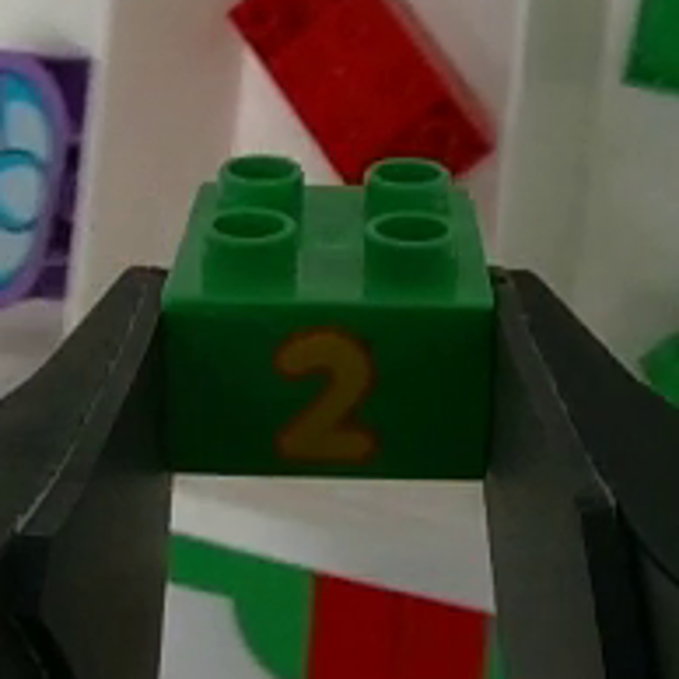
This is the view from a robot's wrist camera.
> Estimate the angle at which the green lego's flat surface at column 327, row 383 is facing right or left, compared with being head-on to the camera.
0 degrees
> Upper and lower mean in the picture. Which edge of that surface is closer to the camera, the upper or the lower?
Upper
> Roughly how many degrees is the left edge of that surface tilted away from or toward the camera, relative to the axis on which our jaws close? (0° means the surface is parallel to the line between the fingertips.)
0 degrees
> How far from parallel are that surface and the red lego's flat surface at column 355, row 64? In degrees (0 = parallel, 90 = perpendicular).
31 degrees
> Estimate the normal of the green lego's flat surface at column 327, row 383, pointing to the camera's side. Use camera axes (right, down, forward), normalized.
[0.00, 0.47, -0.88]
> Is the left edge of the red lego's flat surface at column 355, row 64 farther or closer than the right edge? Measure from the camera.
Farther
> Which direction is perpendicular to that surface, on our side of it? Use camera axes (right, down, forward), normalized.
[-0.38, 0.09, -0.92]
